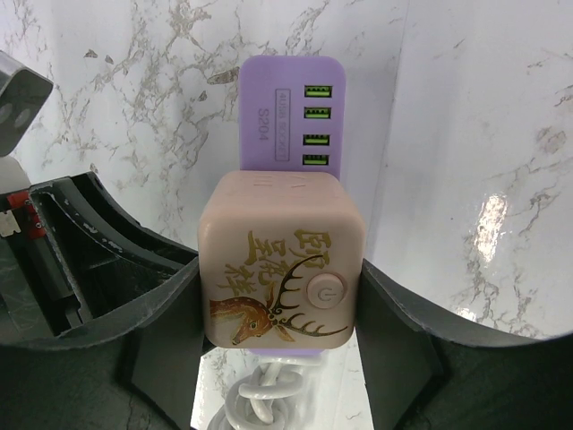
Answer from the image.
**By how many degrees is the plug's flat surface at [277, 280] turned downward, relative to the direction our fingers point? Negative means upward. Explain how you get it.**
Normal (right, down, forward): x=-0.02, y=0.25, z=-0.97
Fingers: x=-0.01, y=-0.76, z=0.65
Result: -35

